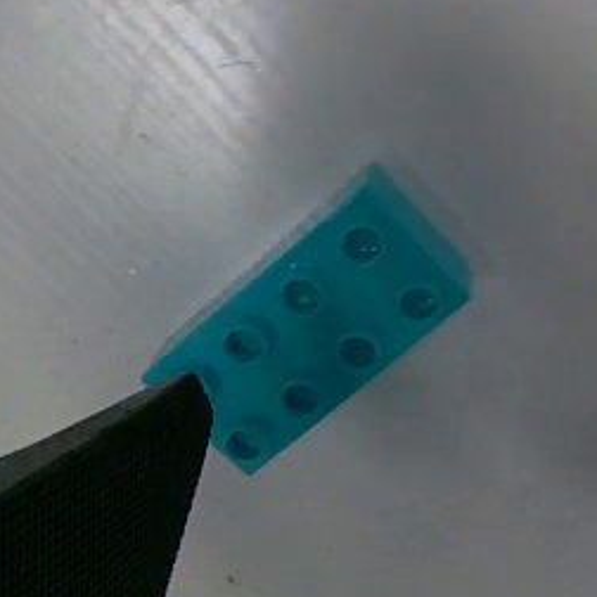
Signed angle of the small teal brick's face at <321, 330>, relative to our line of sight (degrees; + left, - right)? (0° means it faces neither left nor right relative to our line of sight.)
6
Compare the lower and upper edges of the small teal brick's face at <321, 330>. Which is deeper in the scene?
lower
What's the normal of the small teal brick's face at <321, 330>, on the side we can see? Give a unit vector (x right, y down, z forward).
[-0.12, 0.32, -0.94]
